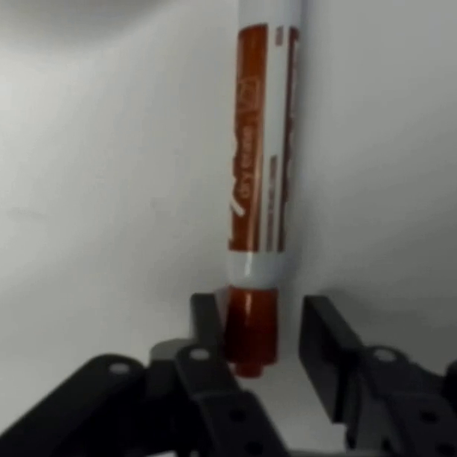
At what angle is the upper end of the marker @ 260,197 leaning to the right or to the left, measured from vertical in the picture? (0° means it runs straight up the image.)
To the right by 4 degrees.
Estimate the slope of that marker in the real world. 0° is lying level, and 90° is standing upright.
0 degrees.
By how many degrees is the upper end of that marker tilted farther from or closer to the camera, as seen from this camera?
Closer to the camera by 1 degree.
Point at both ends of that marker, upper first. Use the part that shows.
273,0 and 248,377
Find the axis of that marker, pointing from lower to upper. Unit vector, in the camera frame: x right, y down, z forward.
(0.05, -1.00, -0.07)
